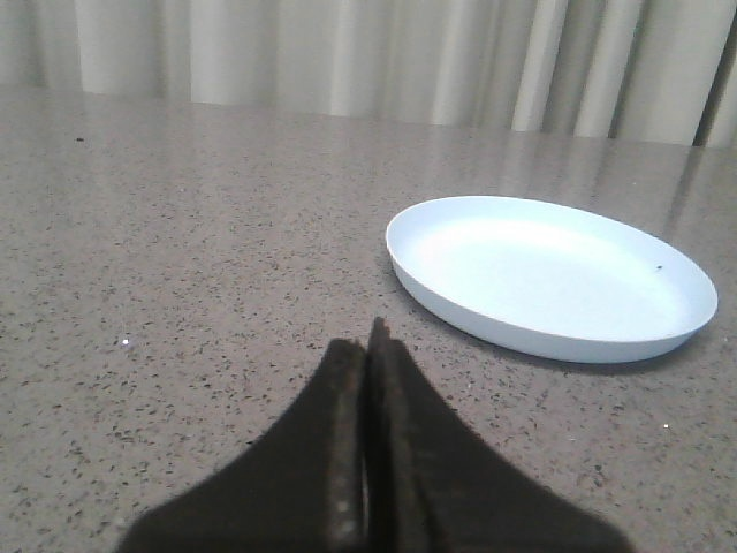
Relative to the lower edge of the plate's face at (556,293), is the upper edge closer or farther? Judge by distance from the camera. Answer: farther
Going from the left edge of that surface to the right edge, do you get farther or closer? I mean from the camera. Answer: farther
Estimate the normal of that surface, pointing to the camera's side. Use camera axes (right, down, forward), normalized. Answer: [0.08, -0.88, -0.47]
